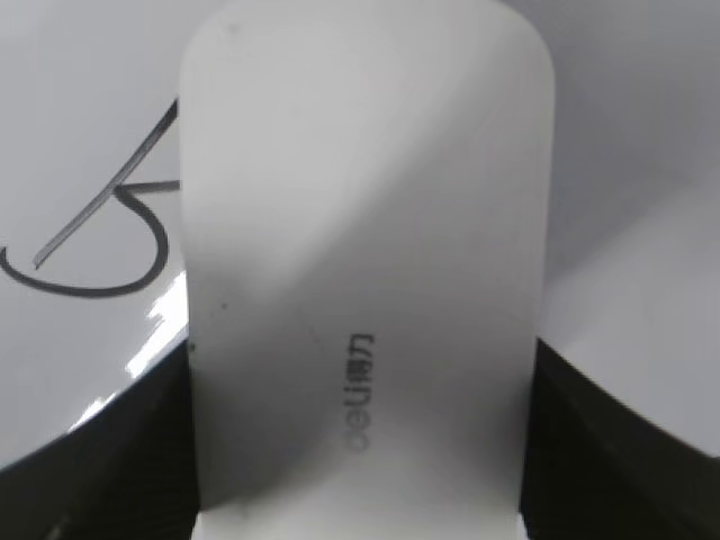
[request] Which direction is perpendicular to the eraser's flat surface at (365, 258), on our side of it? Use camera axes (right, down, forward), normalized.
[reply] (0.00, 0.22, -0.97)
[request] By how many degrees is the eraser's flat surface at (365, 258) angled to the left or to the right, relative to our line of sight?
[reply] To the right by 1 degree
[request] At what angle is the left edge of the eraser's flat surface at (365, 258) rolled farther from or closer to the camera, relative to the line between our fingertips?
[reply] Farther from the camera by 1 degree
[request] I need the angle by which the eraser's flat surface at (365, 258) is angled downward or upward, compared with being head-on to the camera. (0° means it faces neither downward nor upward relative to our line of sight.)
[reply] Downward by 12 degrees
